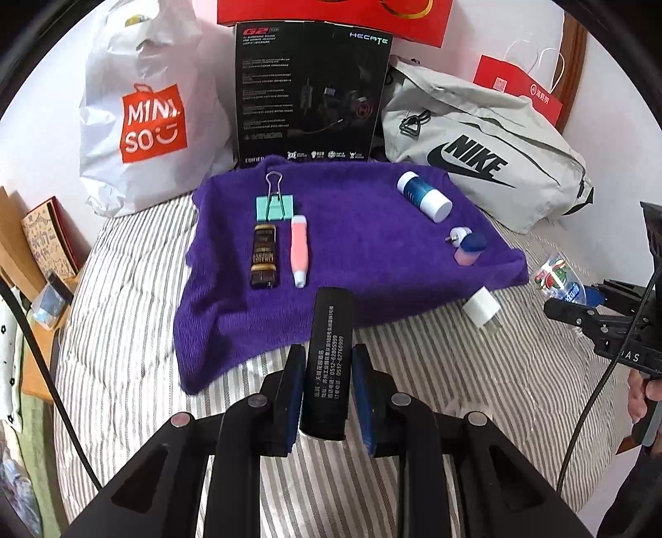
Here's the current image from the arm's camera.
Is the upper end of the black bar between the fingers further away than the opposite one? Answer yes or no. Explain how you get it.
Ends: upper (335, 287); lower (323, 440)
Axis, lower to upper (right, down, forward): (0.07, -0.81, 0.58)
Result: Yes

